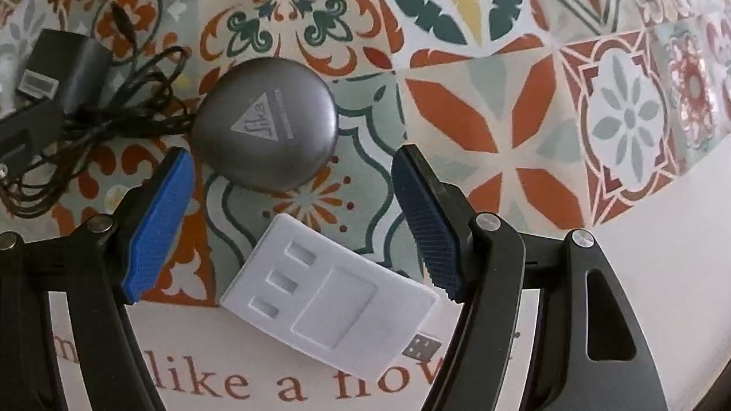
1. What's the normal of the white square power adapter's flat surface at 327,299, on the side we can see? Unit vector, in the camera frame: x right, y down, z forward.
(0.07, 0.08, -0.99)
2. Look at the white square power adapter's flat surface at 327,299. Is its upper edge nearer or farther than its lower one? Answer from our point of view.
Nearer
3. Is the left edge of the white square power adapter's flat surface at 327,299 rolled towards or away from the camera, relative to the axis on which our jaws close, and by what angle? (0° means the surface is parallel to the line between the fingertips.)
Away from the camera by 8°
